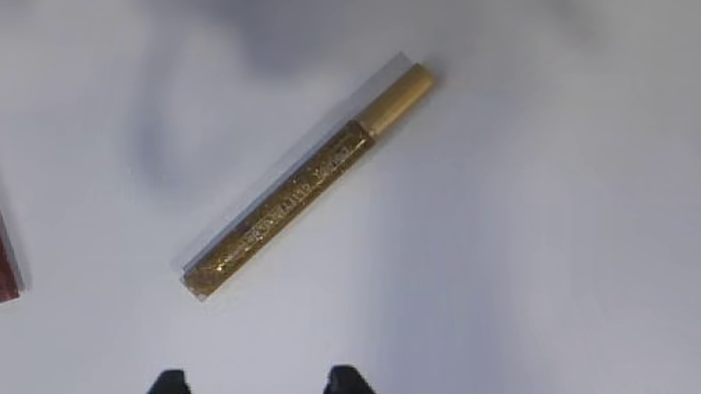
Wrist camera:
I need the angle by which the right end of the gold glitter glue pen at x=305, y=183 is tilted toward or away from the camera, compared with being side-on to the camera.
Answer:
Toward by 5°.
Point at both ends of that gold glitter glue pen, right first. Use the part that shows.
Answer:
x=428, y=71 and x=188, y=288
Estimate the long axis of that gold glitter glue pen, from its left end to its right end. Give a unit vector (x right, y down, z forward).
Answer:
(0.75, -0.66, -0.04)
